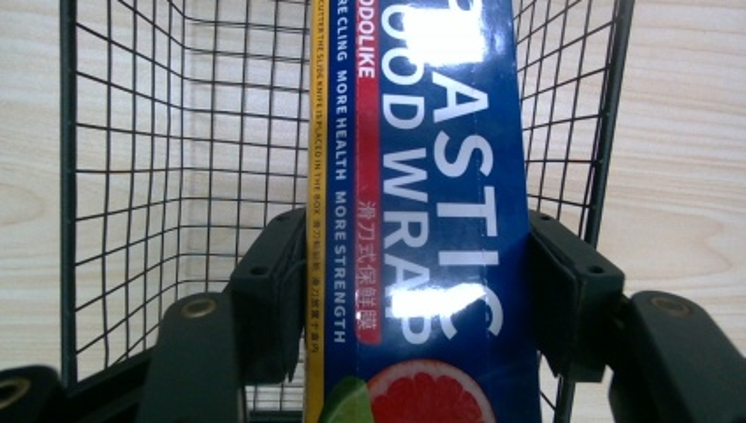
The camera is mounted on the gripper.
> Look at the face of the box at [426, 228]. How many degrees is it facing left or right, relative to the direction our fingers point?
7 deg right.
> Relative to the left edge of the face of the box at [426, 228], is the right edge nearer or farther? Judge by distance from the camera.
Farther.
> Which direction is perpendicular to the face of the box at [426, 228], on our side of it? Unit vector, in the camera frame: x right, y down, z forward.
x=0.11, y=-0.14, z=-0.98
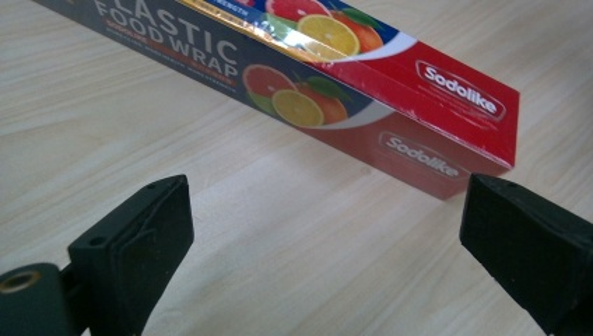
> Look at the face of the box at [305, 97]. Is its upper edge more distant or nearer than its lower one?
Nearer.
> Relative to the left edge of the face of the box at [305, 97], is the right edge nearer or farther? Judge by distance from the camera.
Nearer.
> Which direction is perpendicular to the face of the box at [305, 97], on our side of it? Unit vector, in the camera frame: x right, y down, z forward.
x=-0.38, y=0.78, z=-0.50
